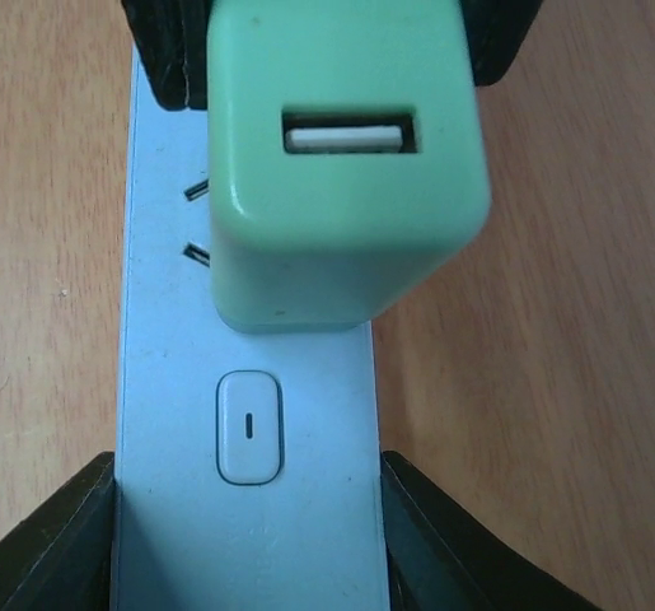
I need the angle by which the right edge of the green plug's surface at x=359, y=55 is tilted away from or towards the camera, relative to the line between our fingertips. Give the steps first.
Normal (right, down, forward): (0.20, -0.19, -0.96)
Line between the fingertips: (0.99, 0.00, 0.15)
Result: away from the camera by 3°

